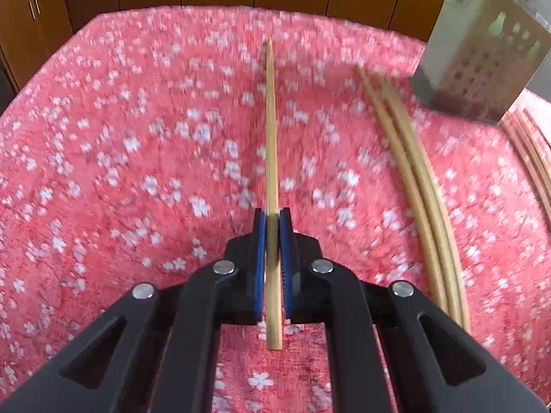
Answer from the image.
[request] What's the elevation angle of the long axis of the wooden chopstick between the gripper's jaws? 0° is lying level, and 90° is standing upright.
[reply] 2°
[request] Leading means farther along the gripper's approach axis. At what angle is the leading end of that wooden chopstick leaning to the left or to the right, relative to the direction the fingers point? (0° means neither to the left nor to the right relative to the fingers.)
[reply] 1° to the left
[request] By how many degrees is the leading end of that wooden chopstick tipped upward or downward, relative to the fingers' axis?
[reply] 34° upward
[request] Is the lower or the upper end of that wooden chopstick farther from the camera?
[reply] the upper end
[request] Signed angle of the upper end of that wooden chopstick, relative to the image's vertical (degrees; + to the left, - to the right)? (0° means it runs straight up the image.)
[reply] 1
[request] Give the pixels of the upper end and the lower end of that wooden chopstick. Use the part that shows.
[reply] x=269, y=39 and x=275, y=349
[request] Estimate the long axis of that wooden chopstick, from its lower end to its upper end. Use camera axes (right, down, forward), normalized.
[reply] [-0.02, -0.87, 0.48]
